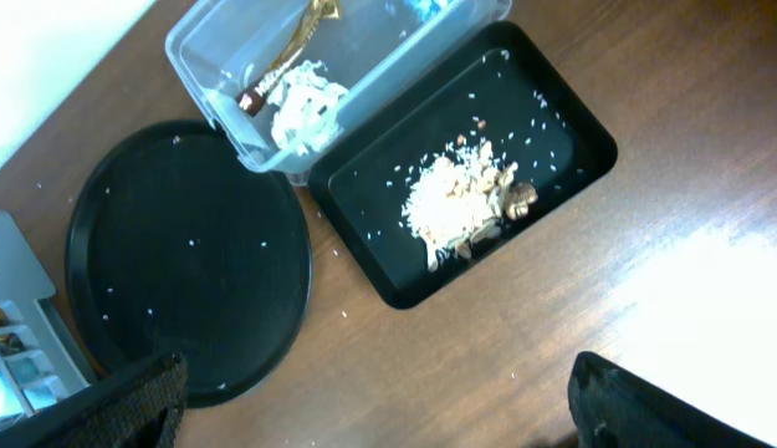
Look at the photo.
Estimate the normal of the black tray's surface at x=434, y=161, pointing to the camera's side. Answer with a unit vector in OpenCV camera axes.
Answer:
x=-0.22, y=-0.02, z=-0.98
